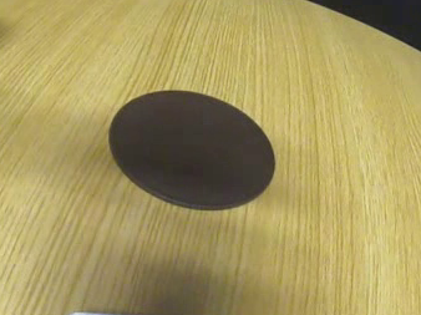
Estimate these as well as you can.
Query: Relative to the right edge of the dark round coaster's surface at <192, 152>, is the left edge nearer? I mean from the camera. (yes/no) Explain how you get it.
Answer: Normal (right, down, forward): (0.27, -0.63, -0.72)
Result: yes
